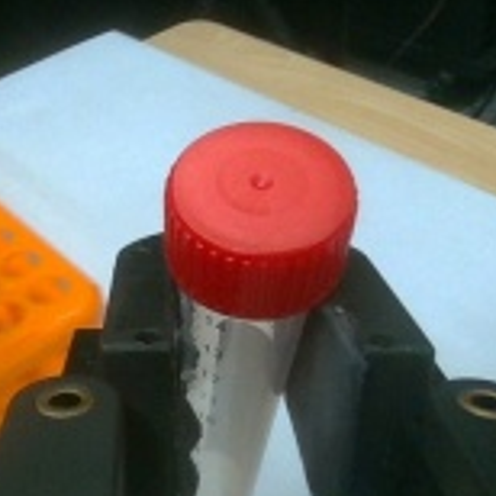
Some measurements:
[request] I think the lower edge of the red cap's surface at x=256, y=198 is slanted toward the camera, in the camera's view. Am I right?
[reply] Yes.
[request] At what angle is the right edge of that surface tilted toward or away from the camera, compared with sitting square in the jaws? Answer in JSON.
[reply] {"direction": "none", "degrees": 0}
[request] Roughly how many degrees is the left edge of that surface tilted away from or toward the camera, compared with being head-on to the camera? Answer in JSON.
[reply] {"direction": "toward", "degrees": 8}
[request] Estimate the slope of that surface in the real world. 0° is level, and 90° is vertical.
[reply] 16°.
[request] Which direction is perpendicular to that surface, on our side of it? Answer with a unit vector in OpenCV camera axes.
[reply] (0.10, -0.56, -0.82)
